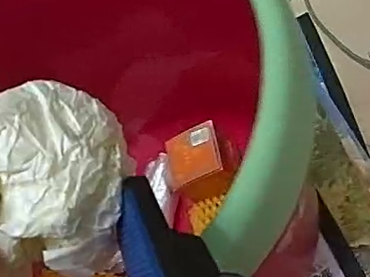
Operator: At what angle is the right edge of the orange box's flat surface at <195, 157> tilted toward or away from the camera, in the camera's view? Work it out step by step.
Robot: Normal (right, down, forward): [-0.40, -0.43, -0.81]
Result: toward by 24 degrees
